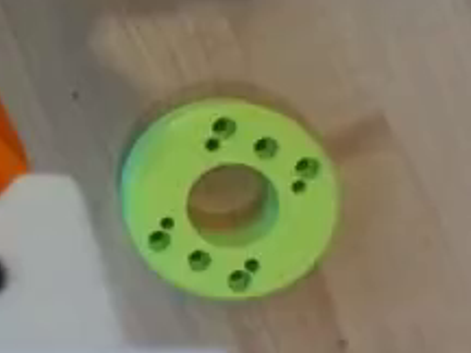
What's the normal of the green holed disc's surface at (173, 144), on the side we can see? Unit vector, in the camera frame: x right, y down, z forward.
[0.27, 0.26, -0.92]
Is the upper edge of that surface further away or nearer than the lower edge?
Nearer
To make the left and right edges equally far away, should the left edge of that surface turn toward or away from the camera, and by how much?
Turn it 13° away from the camera
